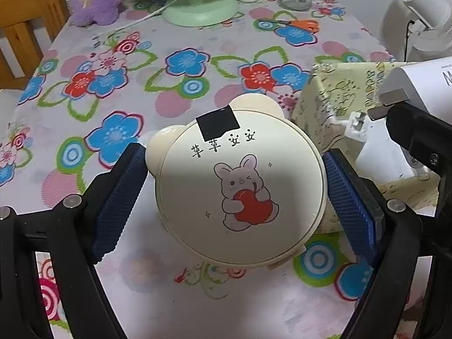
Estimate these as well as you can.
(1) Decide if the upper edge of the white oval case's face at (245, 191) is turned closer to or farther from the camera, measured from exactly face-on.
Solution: farther
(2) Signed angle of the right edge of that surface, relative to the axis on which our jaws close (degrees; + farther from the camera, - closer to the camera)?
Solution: -1
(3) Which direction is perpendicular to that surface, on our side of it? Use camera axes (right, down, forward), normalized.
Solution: [-0.02, -0.29, -0.96]
